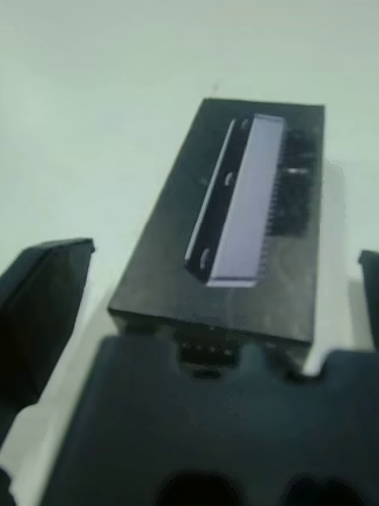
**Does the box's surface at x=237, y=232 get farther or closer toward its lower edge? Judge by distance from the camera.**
closer

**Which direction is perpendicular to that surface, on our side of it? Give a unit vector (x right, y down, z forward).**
[-0.10, -0.66, -0.75]

